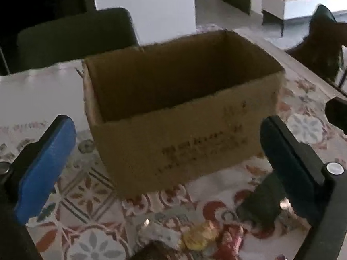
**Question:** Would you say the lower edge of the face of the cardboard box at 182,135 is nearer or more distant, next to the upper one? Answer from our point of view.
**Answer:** more distant

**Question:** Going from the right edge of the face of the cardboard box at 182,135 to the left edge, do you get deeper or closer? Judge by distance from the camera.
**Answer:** closer

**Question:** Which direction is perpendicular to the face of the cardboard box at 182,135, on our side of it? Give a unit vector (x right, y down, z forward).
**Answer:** [0.31, 0.68, -0.66]

